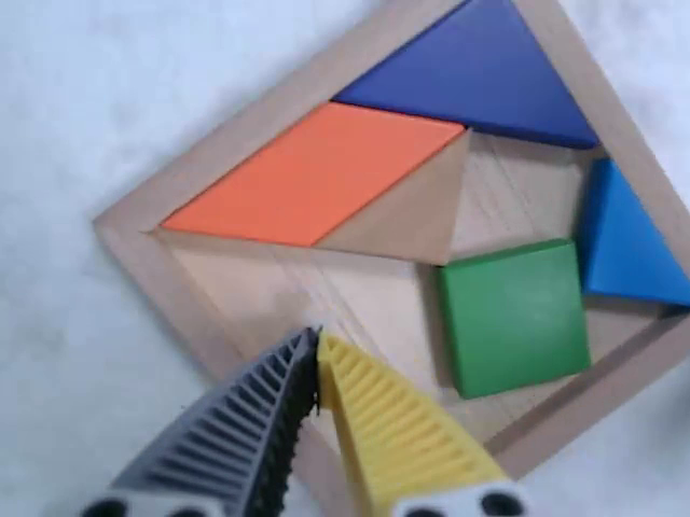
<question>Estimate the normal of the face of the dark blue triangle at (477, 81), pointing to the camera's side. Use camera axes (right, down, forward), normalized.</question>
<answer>[0.09, 0.08, -0.99]</answer>
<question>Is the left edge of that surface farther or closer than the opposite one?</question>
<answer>Closer</answer>
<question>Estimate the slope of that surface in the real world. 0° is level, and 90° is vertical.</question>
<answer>1°</answer>
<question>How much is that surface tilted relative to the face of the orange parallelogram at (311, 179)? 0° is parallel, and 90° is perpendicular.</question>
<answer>1°</answer>
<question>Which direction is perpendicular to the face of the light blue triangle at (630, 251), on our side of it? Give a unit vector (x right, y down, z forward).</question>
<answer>[0.12, 0.03, -0.99]</answer>
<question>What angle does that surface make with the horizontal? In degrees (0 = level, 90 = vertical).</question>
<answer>3°</answer>
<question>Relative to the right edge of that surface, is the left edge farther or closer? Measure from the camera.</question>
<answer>Closer</answer>
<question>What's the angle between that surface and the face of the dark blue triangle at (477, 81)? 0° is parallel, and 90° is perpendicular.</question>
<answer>3°</answer>
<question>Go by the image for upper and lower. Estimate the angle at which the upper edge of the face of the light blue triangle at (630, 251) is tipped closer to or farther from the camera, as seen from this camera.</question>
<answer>Closer to the camera by 1°</answer>
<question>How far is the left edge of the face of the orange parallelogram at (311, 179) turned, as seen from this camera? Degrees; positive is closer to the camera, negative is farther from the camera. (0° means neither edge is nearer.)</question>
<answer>1</answer>
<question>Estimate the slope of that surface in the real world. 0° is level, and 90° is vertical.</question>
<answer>2°</answer>
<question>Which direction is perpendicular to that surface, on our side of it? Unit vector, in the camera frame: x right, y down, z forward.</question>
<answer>[0.09, 0.09, -0.99]</answer>
